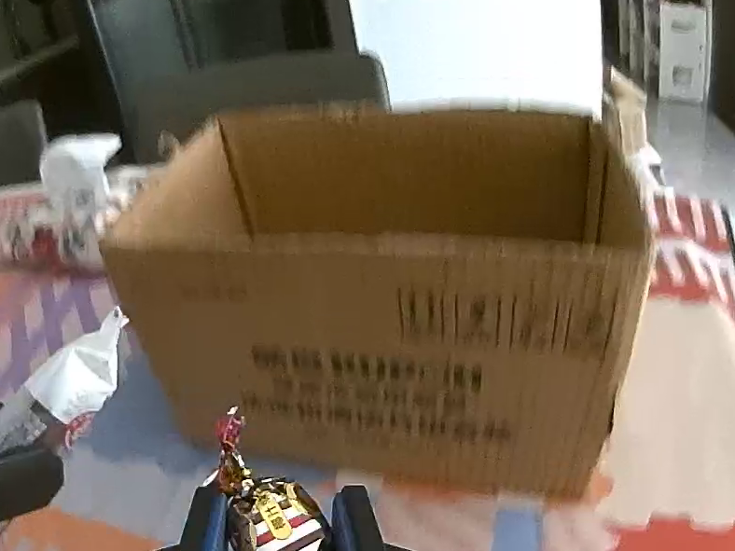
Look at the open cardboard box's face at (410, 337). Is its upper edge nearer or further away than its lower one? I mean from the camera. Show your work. Normal (right, down, forward): (-0.22, 0.60, -0.77)
Result: Nearer.
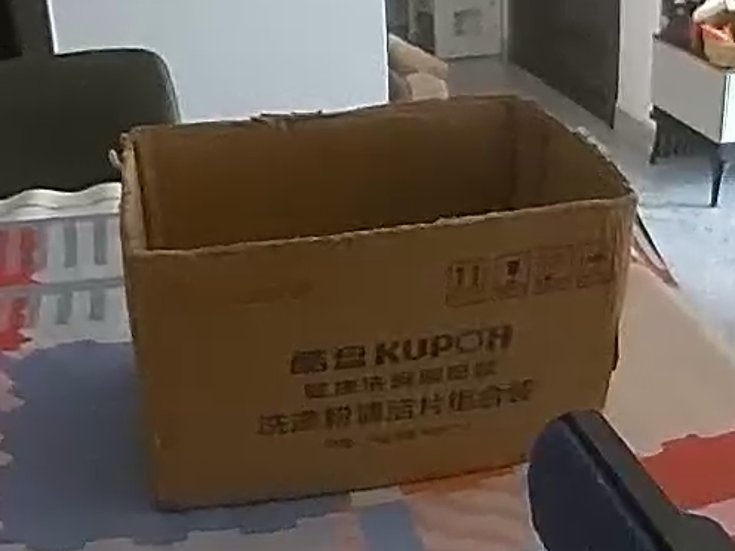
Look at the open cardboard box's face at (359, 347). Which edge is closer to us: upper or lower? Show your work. Normal (right, down, forward): (0.21, 0.51, -0.84)
Result: The upper edge.
